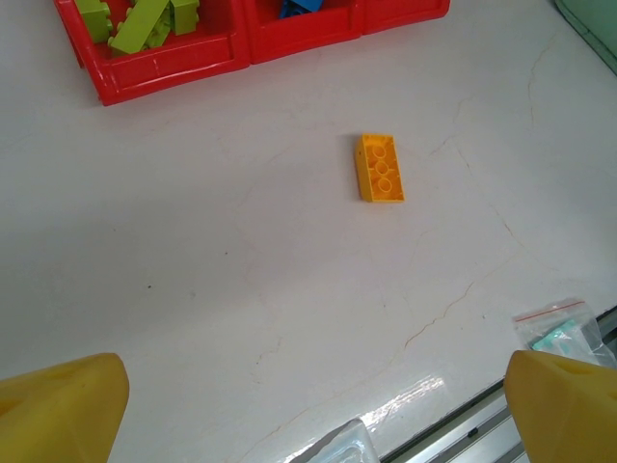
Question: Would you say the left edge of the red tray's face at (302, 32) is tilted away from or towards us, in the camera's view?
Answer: towards

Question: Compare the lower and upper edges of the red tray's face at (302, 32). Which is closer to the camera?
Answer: upper

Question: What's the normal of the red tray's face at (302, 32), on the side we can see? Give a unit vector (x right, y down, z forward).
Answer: x=0.57, y=0.53, z=-0.62

